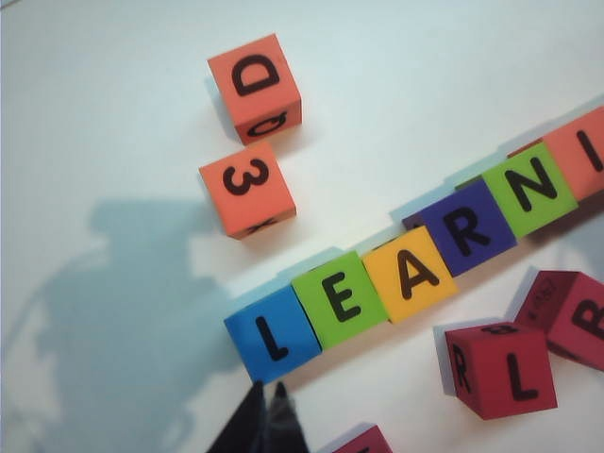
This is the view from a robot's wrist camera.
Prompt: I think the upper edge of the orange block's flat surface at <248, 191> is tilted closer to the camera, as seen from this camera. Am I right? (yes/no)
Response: no

